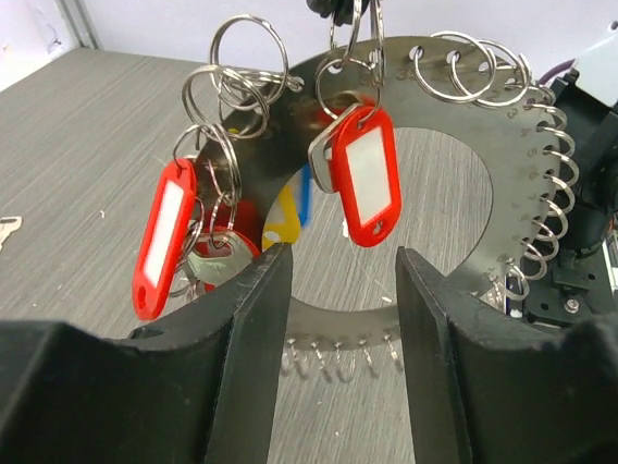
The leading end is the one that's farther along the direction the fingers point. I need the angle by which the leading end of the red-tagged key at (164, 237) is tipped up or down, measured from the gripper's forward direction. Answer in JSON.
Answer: {"direction": "up", "degrees": 42}
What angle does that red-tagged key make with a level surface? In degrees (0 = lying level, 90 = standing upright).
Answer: 46°
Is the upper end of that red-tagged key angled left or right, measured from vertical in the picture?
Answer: Right
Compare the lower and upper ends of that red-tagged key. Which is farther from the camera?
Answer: Lower
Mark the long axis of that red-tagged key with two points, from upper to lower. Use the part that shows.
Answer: (183, 158) and (145, 320)
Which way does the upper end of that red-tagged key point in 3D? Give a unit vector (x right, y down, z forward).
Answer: [0.24, -0.96, -0.12]
